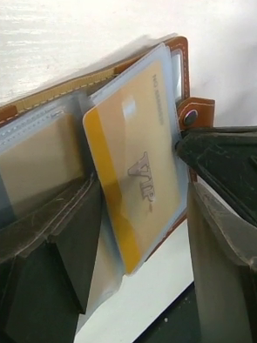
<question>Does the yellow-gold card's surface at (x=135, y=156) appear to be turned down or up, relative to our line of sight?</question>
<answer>down</answer>
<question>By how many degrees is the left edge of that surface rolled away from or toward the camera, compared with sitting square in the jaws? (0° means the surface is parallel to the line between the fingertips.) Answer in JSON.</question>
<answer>{"direction": "toward", "degrees": 55}</answer>
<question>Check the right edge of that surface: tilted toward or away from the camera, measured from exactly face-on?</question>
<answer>away</answer>
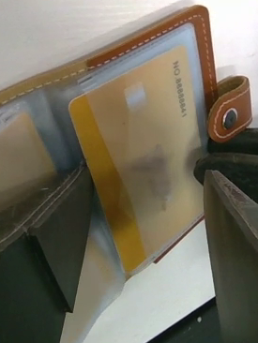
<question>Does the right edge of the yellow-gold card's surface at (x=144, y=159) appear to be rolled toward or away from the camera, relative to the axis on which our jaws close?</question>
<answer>away</answer>
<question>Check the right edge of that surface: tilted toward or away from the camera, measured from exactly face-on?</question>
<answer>away</answer>
